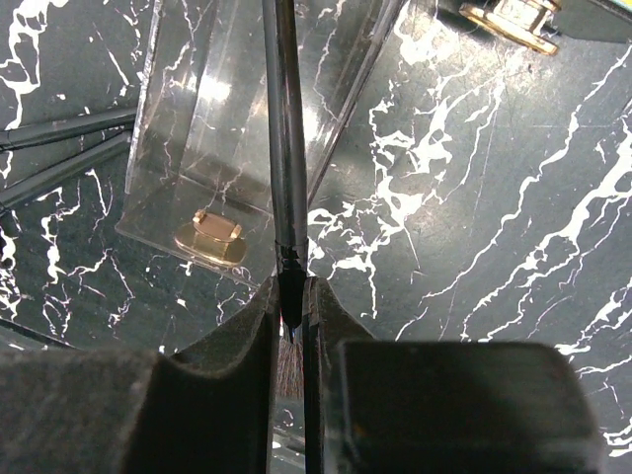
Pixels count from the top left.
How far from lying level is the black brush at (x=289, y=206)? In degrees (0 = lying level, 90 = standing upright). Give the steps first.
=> Ends: lower (x=297, y=397); upper (x=280, y=0)
Axis, upper to lower (right, down, forward): x=0.02, y=0.96, z=0.29
Up: x=-0.11, y=0.48, z=-0.87
Result: 12 degrees
